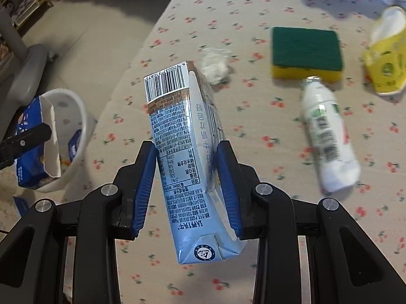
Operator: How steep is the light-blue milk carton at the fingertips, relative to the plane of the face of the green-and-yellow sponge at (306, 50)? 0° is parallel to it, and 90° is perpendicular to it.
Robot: 4°
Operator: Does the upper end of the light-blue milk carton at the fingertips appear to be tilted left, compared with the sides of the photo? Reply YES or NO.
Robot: YES
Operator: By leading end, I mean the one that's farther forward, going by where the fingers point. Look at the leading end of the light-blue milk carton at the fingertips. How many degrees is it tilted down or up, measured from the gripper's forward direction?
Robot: up by 48°
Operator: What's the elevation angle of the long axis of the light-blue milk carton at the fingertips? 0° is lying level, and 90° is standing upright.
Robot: 6°
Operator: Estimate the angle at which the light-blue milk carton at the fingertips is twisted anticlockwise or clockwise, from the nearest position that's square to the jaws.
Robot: anticlockwise by 10°
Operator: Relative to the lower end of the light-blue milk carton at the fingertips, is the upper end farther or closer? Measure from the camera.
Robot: farther
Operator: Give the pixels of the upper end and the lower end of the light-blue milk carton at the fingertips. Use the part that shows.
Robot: (174, 63) and (203, 264)
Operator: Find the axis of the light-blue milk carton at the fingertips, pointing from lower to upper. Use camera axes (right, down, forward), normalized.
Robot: (-0.16, -0.97, 0.18)
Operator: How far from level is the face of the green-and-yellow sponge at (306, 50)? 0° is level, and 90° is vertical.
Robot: 2°
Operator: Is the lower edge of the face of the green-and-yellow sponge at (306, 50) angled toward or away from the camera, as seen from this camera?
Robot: toward
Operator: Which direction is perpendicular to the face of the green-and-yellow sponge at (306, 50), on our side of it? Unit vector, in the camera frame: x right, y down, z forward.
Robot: (-0.22, -0.22, -0.95)
